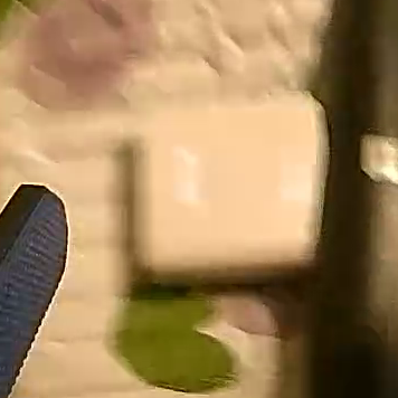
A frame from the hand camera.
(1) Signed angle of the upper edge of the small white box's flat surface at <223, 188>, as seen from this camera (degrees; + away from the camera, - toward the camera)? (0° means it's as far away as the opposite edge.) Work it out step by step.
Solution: Normal (right, down, forward): [-0.02, -0.27, -0.96]
Result: 17
